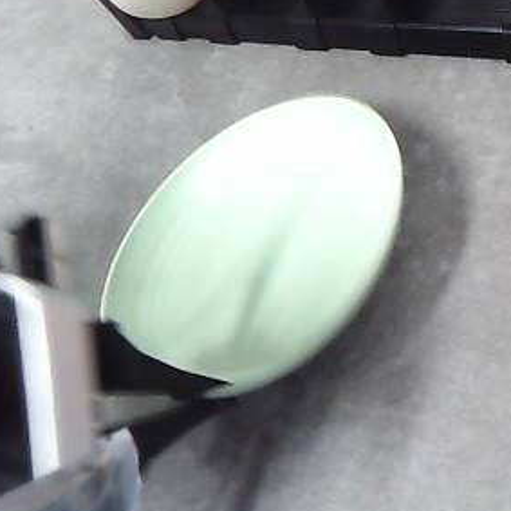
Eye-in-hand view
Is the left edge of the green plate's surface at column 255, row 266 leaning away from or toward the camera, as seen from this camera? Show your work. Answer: Normal (right, down, forward): x=-0.51, y=-0.46, z=-0.73
Result: away from the camera
